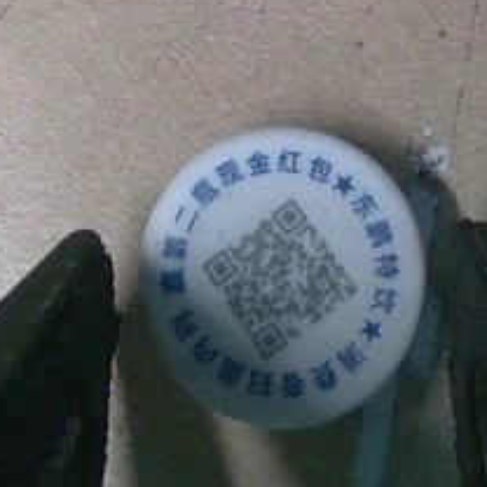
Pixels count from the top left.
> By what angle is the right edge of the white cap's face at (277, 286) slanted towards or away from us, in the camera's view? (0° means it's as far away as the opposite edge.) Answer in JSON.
{"direction": "towards", "degrees": 3}
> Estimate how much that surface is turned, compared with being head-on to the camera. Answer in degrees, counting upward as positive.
-3
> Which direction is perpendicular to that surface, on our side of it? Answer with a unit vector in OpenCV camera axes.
[-0.09, 0.02, -1.00]
